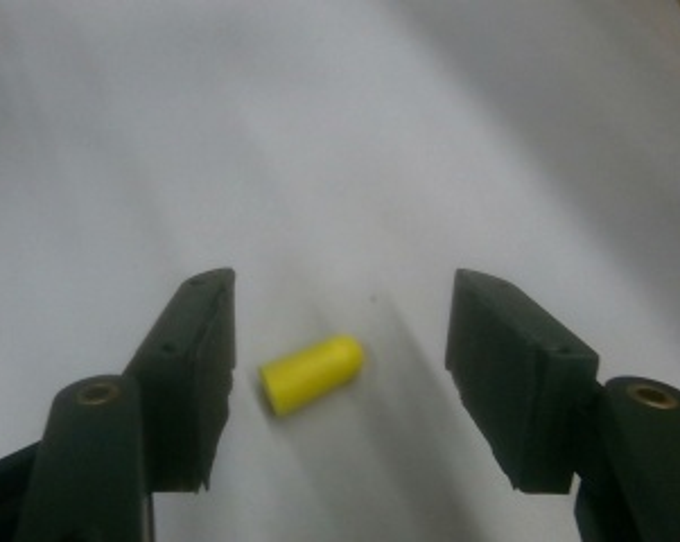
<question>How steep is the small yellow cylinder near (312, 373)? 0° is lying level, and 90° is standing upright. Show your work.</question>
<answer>Ends: left (261, 399); right (363, 348)
Axis, right to left (right, down, forward): x=-0.86, y=0.39, z=-0.34
Up: x=0.03, y=-0.41, z=-0.91
Result: 7 deg.</answer>
